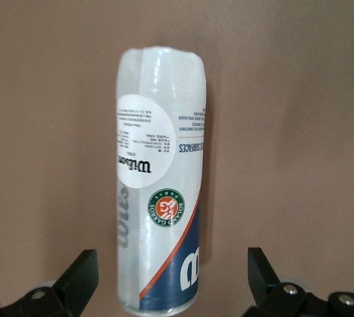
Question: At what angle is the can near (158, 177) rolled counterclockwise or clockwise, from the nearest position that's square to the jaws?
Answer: clockwise by 3 degrees

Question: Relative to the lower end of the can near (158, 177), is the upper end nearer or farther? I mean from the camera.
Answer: nearer

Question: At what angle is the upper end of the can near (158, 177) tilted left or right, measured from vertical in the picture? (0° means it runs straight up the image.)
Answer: right by 2 degrees

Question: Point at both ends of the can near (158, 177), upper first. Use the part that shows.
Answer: (163, 47) and (153, 316)

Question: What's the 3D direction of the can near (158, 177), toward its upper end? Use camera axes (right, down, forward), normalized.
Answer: (0.04, -0.99, -0.09)

